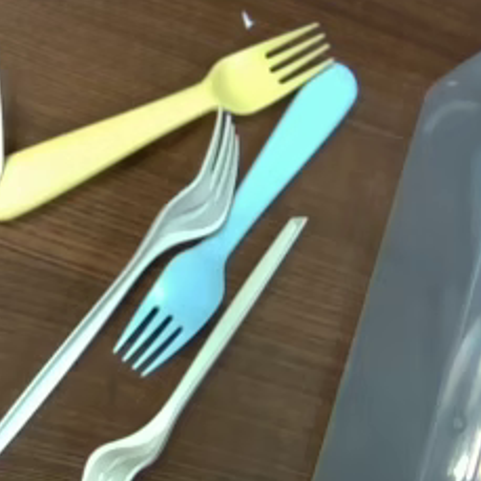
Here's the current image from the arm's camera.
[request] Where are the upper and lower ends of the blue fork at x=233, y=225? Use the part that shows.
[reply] x=345, y=66 and x=133, y=367
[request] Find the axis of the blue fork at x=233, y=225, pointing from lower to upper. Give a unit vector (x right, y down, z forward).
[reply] x=0.50, y=-0.74, z=0.44
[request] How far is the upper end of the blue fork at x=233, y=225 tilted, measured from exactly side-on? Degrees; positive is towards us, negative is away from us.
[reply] -29
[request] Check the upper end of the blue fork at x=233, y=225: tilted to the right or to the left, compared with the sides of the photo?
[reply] right
